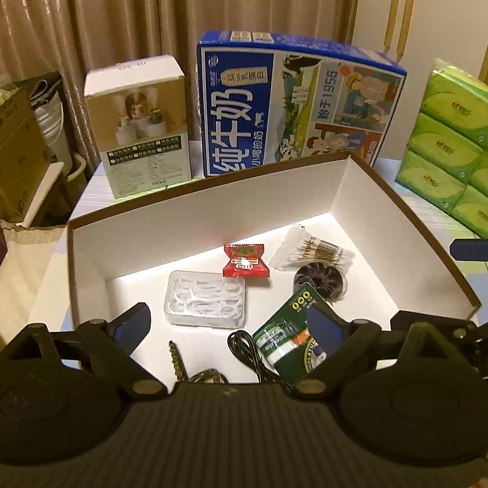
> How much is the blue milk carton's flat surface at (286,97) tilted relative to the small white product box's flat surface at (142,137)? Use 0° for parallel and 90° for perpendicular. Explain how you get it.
Normal (right, down, forward): [-0.01, 0.81, -0.59]
Other normal: [0.37, 0.76, -0.53]
Result: 22 degrees.
